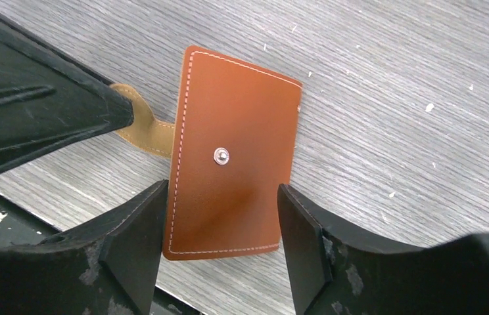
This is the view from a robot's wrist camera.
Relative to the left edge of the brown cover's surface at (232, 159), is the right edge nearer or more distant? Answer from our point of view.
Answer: more distant
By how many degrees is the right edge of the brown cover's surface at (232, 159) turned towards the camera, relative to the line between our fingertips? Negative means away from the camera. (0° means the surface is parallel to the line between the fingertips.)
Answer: -32
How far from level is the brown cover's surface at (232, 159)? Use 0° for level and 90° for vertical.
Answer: 35 degrees
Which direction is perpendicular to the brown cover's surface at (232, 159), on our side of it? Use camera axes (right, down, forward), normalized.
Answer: [0.58, 0.07, -0.81]
